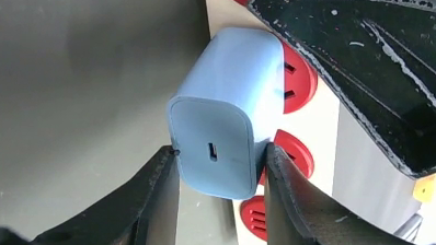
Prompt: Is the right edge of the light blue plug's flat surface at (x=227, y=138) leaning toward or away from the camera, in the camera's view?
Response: toward

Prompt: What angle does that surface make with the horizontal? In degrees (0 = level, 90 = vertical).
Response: 62°

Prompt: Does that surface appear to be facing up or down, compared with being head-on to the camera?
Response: down

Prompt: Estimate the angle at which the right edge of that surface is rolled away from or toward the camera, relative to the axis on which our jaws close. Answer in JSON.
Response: {"direction": "toward", "degrees": 14}

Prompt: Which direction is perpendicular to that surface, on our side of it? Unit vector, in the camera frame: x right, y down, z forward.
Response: x=-0.26, y=0.63, z=-0.73

